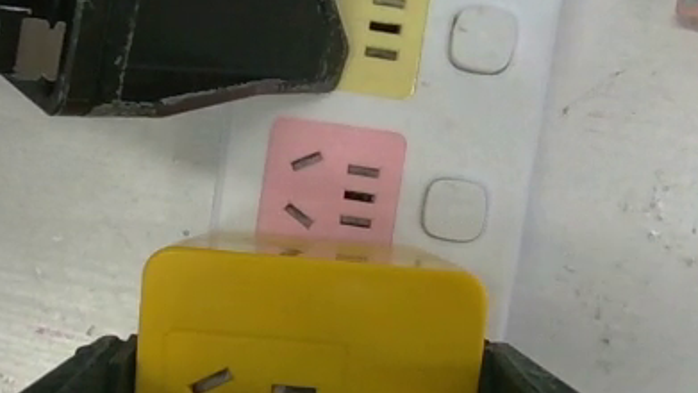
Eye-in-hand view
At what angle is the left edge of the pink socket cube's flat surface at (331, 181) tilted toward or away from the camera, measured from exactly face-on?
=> 0°
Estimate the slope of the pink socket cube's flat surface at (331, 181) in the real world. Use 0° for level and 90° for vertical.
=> 1°
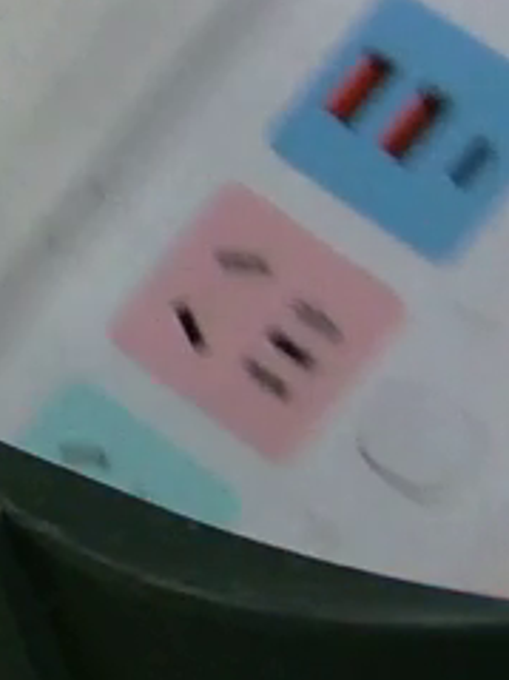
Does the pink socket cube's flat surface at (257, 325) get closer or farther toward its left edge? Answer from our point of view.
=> closer
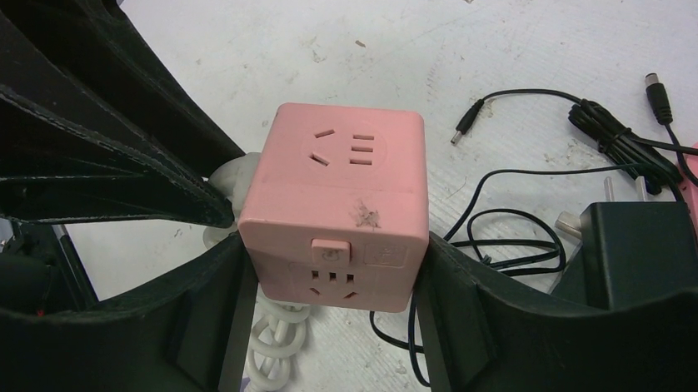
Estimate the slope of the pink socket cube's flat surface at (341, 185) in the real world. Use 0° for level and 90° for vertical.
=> 31°
